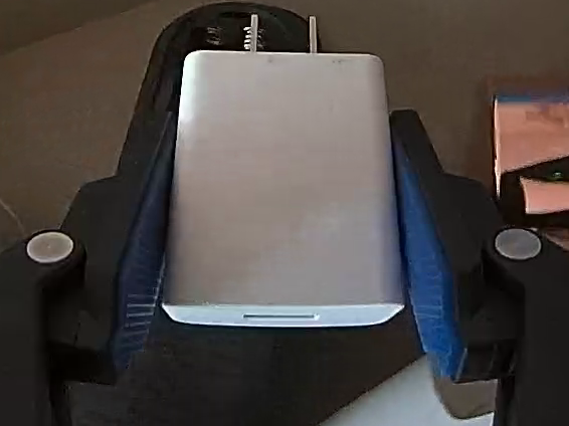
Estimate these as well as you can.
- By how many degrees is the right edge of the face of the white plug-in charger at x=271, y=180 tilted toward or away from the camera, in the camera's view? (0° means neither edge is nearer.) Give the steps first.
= Normal (right, down, forward): (0.00, -0.32, -0.95)
Result: 1 degree toward the camera.
